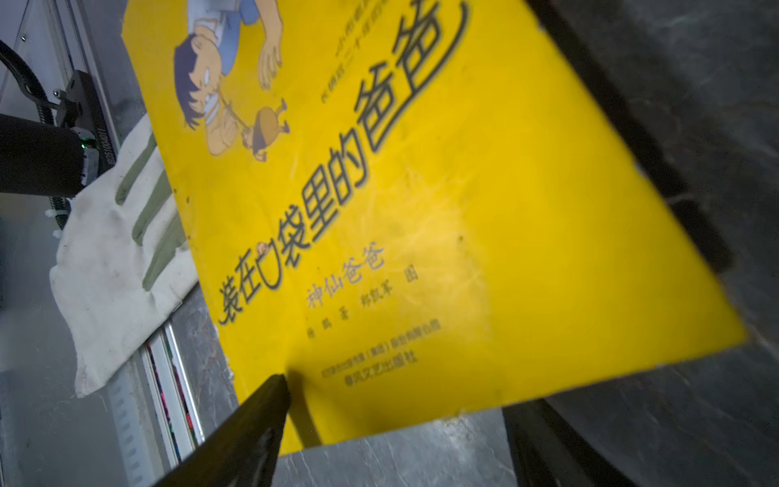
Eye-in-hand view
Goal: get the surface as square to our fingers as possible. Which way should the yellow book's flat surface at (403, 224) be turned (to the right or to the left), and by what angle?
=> Turn it right by 33 deg
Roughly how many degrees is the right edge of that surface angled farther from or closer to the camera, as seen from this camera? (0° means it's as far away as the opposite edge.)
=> Closer by 28 deg
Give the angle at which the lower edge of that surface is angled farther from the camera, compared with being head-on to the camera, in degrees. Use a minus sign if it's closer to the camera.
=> 2
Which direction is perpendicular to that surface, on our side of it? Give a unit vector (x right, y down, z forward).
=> [-0.51, 0.08, -0.85]
